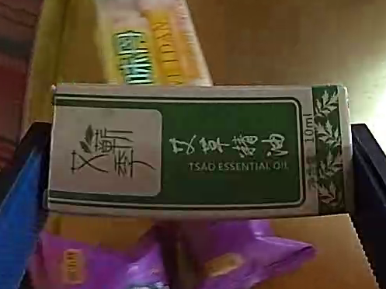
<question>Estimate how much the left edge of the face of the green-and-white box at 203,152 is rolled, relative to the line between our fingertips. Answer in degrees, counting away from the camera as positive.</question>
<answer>1</answer>
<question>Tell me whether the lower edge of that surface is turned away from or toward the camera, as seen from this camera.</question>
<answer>toward</answer>
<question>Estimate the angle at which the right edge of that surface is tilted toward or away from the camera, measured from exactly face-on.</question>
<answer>away by 1°</answer>
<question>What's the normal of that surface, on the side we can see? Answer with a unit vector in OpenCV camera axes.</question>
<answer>(0.00, -0.21, -0.98)</answer>
